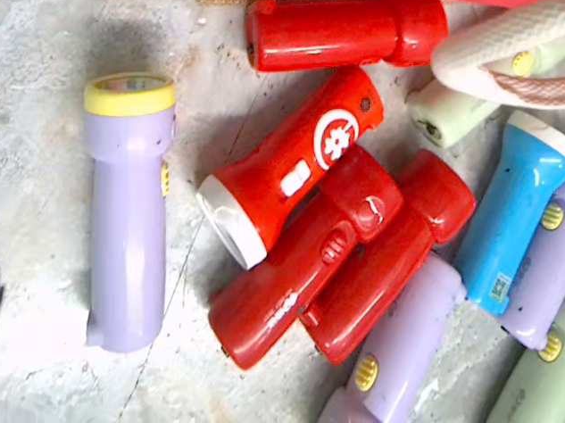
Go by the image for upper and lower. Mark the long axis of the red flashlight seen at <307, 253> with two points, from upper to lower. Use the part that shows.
<382, 167> and <224, 350>

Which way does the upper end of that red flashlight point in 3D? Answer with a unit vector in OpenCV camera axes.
x=0.73, y=-0.68, z=0.00

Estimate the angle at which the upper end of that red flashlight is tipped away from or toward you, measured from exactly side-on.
0°

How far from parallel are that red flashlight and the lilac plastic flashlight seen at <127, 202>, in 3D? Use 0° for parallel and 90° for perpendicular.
52°

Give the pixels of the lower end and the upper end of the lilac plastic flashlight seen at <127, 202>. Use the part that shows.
<126, 352> and <129, 73>

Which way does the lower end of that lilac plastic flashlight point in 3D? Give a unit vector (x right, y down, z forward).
x=-0.02, y=0.88, z=0.48

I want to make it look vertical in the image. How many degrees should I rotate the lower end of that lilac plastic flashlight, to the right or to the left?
turn it to the right by 1°

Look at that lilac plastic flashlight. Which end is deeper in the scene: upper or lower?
the lower end

